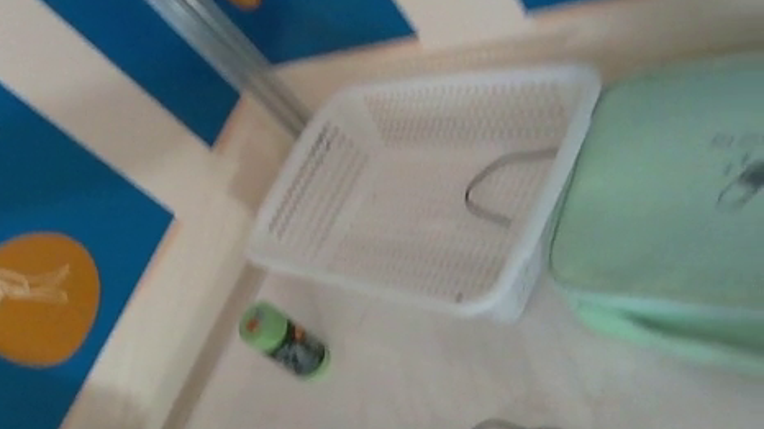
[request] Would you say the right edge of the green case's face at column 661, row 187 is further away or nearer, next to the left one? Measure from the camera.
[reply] Nearer.
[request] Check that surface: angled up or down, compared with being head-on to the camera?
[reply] Up.
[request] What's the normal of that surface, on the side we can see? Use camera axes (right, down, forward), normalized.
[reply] [-0.50, -0.51, -0.70]
